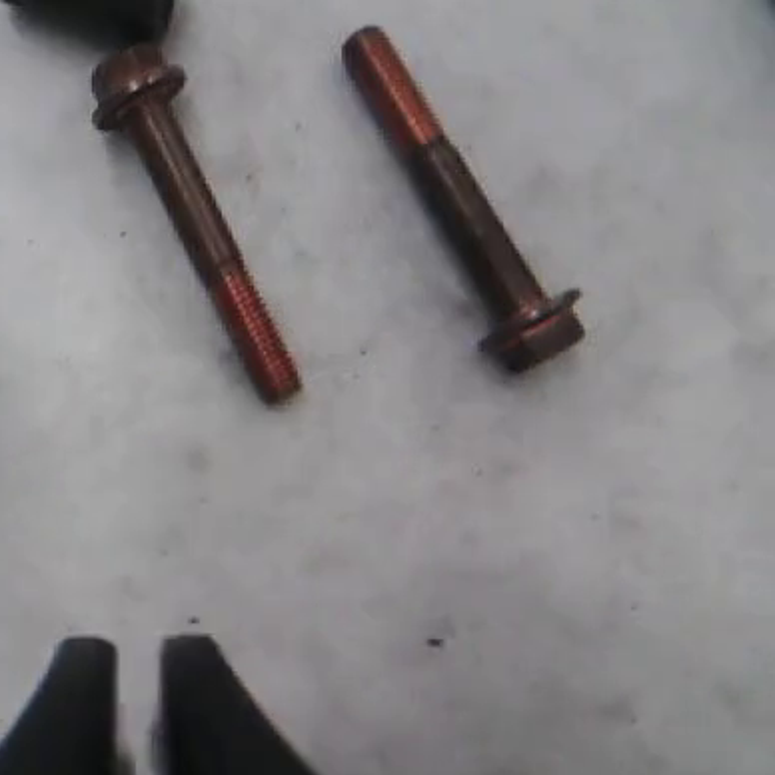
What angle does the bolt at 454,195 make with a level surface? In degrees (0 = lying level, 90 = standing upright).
4 deg

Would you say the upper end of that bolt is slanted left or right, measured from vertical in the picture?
left

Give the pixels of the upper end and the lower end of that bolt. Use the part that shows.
357,31 and 549,357

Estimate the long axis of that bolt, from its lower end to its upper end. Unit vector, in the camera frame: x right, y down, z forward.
(-0.48, -0.87, 0.04)

